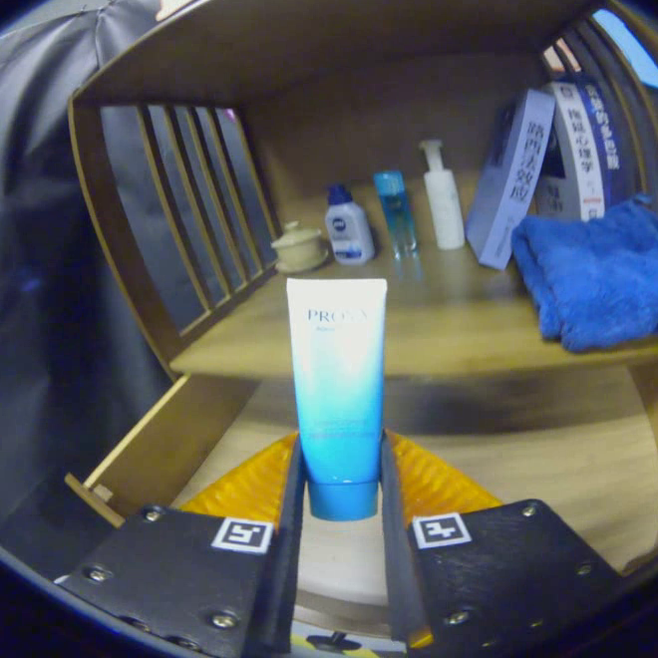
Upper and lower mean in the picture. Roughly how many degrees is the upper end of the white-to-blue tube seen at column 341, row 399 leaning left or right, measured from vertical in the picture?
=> 1 degree left
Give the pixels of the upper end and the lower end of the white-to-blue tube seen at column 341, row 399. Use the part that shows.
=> column 340, row 277 and column 342, row 520
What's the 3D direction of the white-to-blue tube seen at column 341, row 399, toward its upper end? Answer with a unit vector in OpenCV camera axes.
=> [-0.01, -1.00, -0.07]
